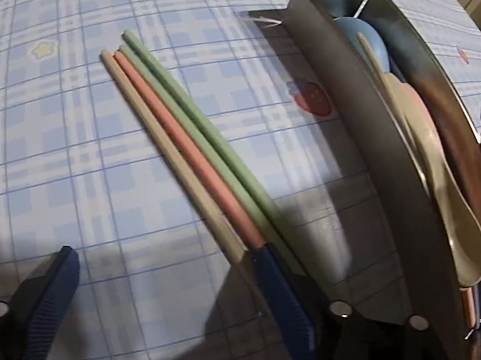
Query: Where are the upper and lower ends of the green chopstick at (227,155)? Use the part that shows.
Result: (124,31) and (319,286)
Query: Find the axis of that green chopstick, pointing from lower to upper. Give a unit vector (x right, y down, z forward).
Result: [-0.59, -0.80, 0.12]
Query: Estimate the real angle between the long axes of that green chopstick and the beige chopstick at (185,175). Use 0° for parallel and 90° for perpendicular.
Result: 2 deg
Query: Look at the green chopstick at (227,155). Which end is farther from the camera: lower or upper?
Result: Upper
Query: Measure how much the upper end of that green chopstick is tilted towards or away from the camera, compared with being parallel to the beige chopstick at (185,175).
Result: 0 deg
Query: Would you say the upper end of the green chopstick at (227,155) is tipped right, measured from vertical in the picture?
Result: No
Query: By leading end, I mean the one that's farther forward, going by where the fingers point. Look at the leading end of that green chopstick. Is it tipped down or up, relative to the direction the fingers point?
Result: Up
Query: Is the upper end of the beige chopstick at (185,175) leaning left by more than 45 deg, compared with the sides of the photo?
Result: No
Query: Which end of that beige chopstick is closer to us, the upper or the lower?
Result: Lower
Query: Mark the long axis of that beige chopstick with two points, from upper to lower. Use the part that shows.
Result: (103,51) and (265,299)
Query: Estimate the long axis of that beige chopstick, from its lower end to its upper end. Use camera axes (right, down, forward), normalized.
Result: [-0.56, -0.82, 0.11]
